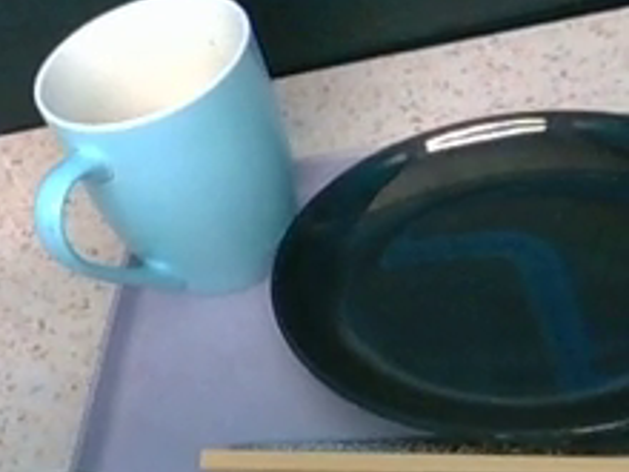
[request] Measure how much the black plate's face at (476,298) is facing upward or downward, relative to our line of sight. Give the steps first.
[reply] Normal (right, down, forward): x=-0.21, y=-0.69, z=-0.70
Result: up by 42 degrees
